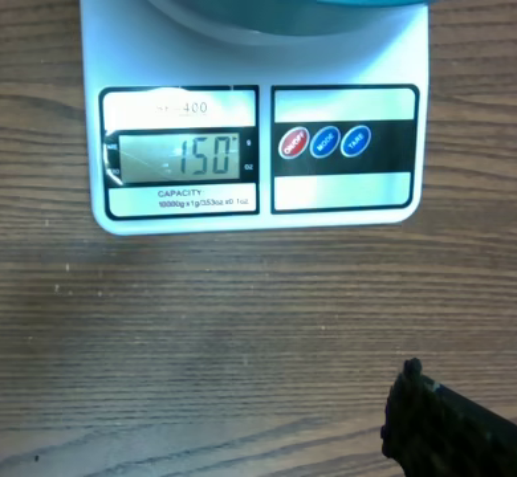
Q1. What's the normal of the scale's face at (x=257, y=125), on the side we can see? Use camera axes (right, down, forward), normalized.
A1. x=0.25, y=0.17, z=-0.95

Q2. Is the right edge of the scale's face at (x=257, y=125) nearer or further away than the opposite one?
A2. further away

